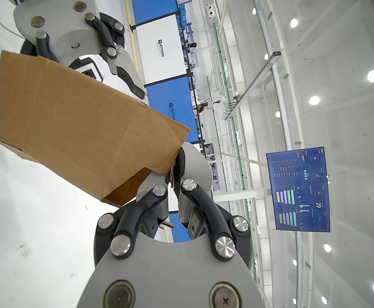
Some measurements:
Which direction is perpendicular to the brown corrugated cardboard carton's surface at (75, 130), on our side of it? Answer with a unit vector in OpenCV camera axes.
[0.02, 0.17, -0.99]
